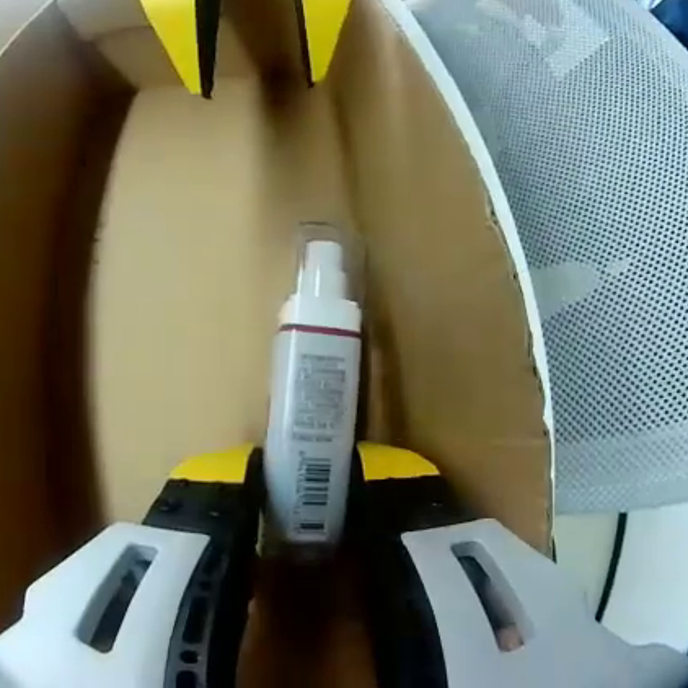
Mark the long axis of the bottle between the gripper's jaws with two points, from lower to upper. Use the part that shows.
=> x=299, y=548 and x=327, y=239
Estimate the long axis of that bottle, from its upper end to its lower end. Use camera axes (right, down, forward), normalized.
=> (-0.05, 0.95, -0.31)
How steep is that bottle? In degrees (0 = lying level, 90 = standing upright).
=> 7 degrees
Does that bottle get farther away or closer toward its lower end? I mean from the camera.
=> closer
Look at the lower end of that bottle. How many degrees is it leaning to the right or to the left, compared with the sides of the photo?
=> 5 degrees left
